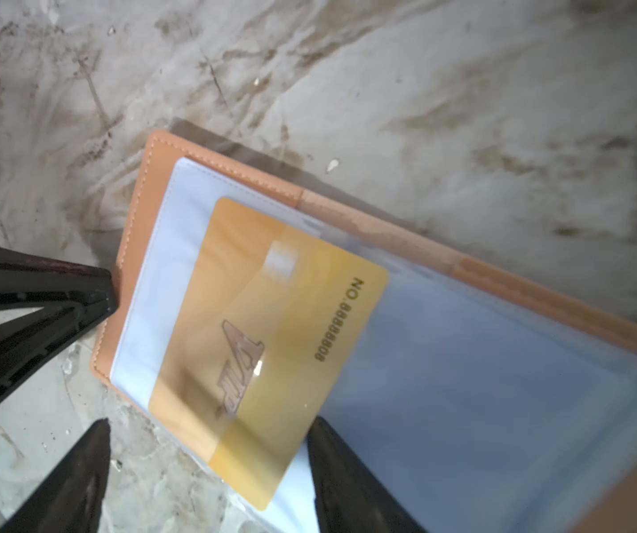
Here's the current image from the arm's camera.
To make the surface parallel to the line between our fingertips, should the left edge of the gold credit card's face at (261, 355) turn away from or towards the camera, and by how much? Turn it towards the camera by 28 degrees.
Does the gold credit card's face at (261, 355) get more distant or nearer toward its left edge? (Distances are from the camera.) More distant.
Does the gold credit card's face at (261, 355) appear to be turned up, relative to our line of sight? No.
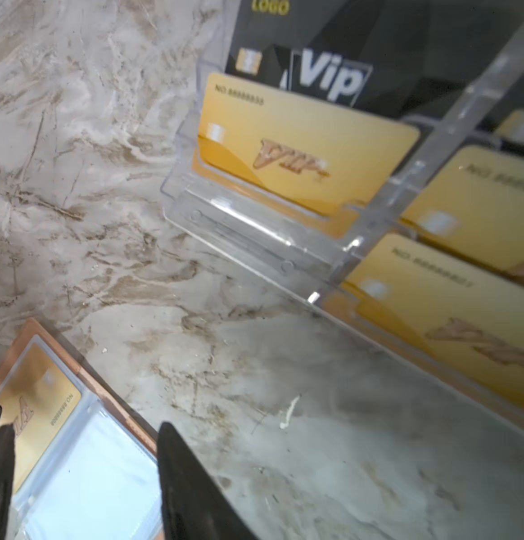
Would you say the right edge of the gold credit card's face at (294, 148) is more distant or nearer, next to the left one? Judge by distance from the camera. Nearer.
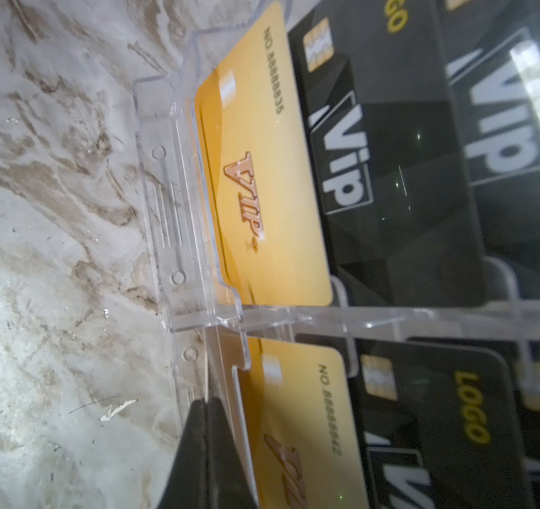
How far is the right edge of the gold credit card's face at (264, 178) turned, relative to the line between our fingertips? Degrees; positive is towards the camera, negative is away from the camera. 49
